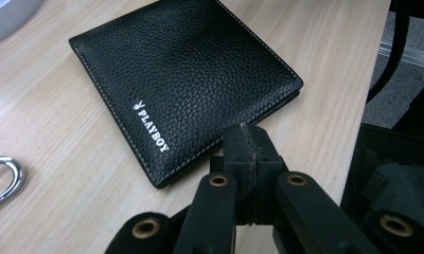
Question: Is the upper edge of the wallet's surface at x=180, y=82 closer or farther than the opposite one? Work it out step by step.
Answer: Normal (right, down, forward): (-0.04, -0.42, -0.91)
Result: farther

